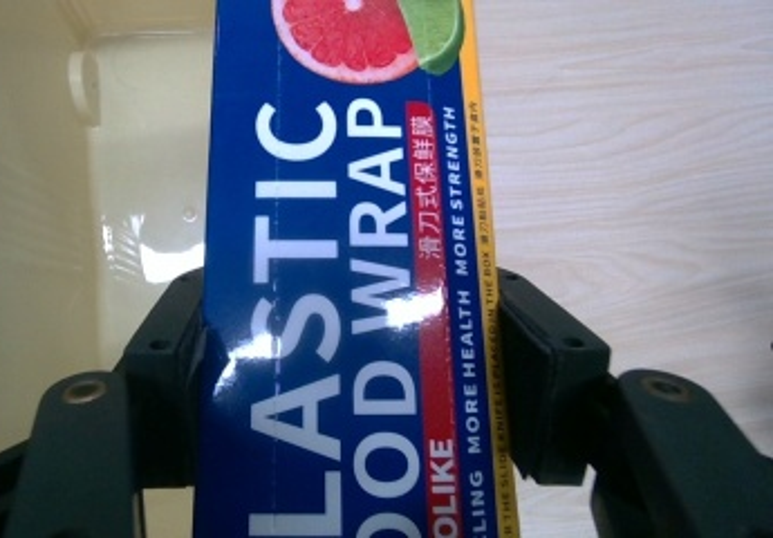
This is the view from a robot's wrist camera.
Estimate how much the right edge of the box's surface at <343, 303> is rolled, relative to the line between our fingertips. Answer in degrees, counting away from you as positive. 0
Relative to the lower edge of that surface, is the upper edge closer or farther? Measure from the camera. Farther
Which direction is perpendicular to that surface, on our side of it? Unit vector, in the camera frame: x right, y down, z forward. [0.18, -0.22, -0.96]
